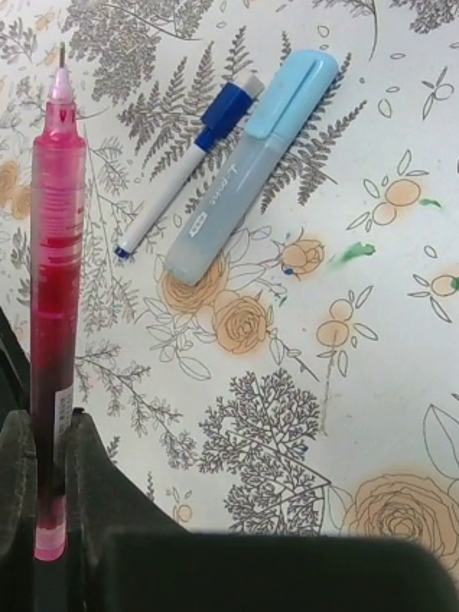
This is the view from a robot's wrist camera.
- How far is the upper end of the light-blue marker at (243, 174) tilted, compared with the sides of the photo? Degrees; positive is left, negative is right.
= -33
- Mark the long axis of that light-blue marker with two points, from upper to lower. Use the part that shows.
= (321, 51) and (176, 278)
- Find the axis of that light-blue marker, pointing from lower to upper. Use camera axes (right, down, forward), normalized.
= (0.55, -0.83, -0.09)
